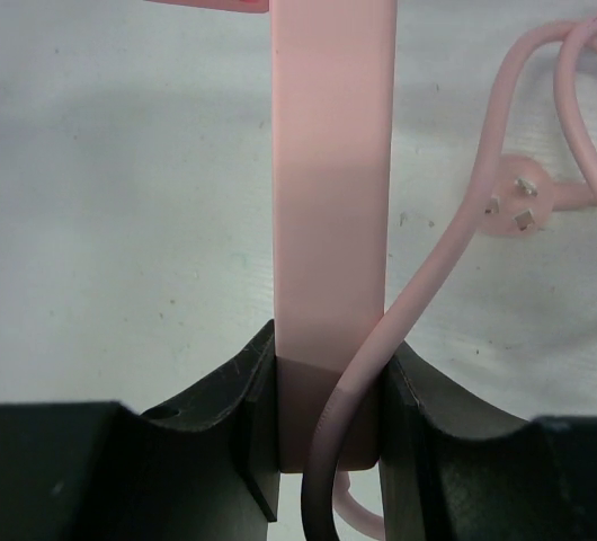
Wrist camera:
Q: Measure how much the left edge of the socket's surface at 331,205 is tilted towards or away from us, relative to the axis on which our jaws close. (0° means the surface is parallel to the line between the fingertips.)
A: 0°
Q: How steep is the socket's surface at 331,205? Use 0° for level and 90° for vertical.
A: 24°
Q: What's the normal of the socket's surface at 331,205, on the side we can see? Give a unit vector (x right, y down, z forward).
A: (-0.09, 0.22, -0.97)
